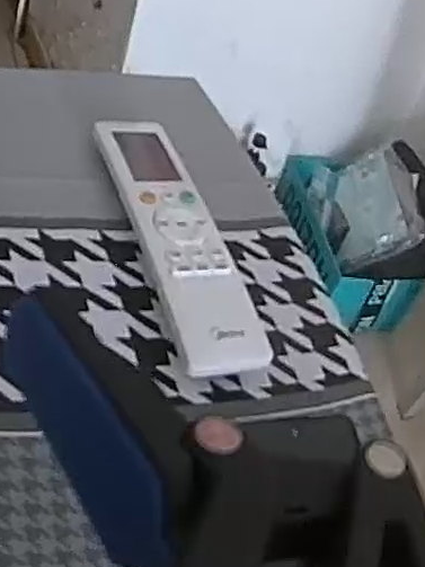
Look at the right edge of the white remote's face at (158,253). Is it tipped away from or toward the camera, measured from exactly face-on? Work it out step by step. Normal (right, down, forward): [0.34, -0.69, -0.64]
Result: away
